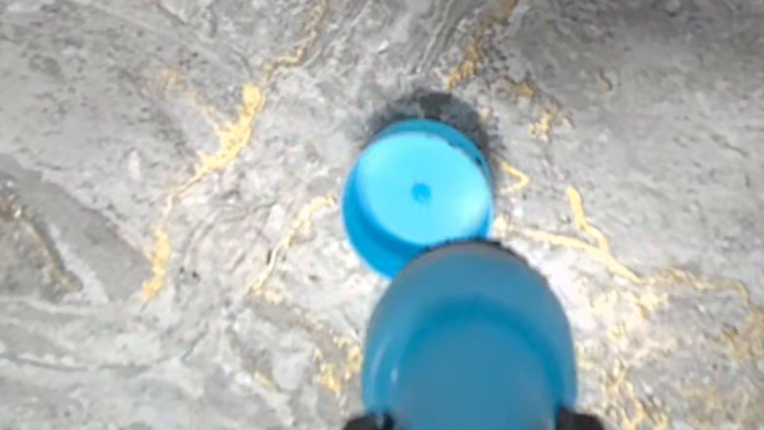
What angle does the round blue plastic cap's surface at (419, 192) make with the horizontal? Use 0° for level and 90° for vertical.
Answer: 4 degrees.
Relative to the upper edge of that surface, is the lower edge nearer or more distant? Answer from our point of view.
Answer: More distant.
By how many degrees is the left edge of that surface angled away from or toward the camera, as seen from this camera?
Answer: 7 degrees away.
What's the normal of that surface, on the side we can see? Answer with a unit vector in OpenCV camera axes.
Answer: x=-0.15, y=0.49, z=-0.86
